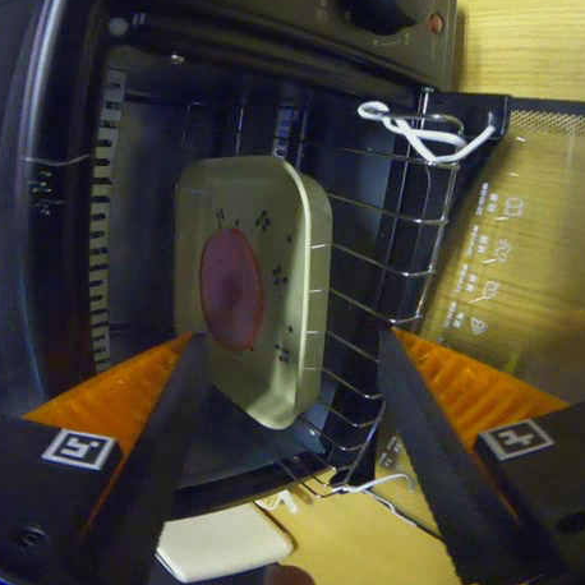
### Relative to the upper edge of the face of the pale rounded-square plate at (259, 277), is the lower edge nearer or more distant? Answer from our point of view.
more distant

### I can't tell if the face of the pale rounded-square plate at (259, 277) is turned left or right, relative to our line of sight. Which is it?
left

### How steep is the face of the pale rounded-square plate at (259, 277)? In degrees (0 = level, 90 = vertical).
1°

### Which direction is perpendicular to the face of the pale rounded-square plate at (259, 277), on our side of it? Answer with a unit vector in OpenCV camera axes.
(-0.79, 0.15, -0.60)

